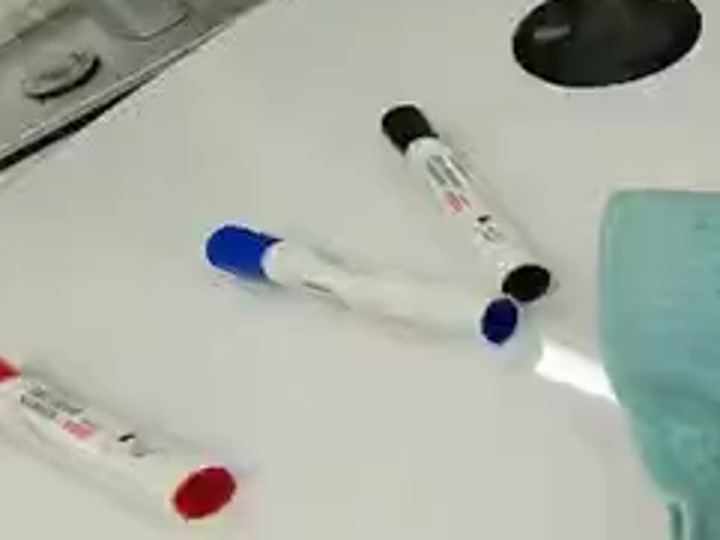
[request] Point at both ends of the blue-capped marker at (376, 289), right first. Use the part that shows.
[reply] (517, 326) and (206, 245)
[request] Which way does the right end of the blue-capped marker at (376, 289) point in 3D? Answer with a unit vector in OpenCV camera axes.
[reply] [0.65, 0.18, -0.74]
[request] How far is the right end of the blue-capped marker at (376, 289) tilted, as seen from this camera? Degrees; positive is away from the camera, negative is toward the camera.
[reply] -48
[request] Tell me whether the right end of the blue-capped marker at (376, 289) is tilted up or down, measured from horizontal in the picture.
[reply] Down
